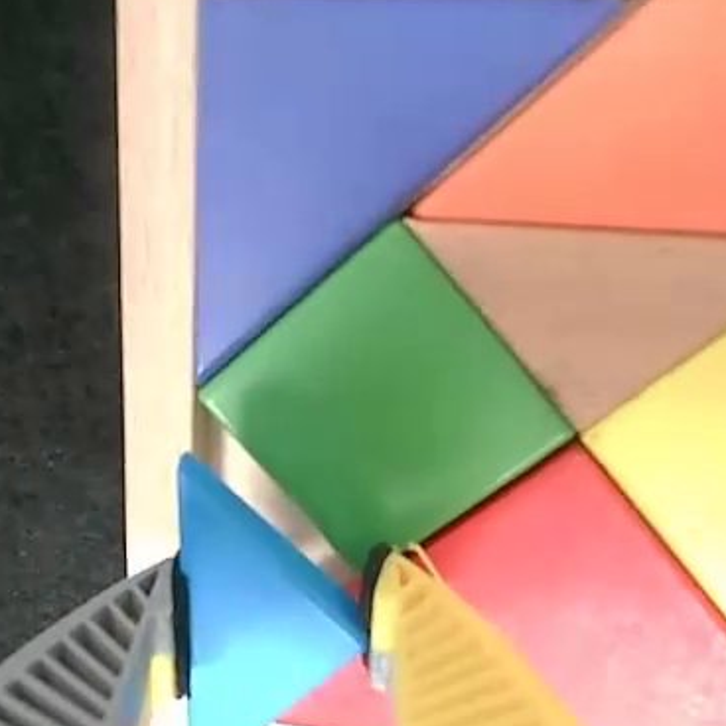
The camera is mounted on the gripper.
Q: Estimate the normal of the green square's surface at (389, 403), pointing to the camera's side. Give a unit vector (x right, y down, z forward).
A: [-0.08, 0.22, -0.97]
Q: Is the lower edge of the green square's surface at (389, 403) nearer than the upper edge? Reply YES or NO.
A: NO
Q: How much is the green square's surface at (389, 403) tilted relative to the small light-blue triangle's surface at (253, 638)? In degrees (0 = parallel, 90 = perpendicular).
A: 4°
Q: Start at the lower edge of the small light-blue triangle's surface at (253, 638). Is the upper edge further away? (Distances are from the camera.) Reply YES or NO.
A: NO
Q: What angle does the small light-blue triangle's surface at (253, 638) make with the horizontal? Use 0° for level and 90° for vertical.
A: 4°
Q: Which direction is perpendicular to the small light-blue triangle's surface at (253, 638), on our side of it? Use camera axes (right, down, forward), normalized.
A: [-0.01, 0.21, -0.98]
